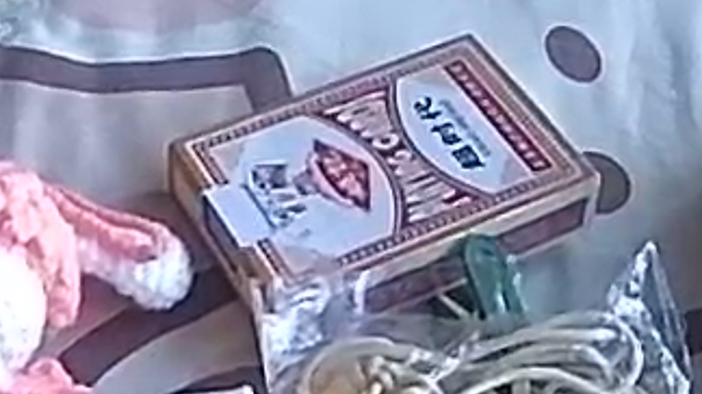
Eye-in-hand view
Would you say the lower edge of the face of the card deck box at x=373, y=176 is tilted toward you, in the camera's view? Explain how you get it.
Normal (right, down, forward): x=0.04, y=-0.68, z=-0.73
Result: Yes.
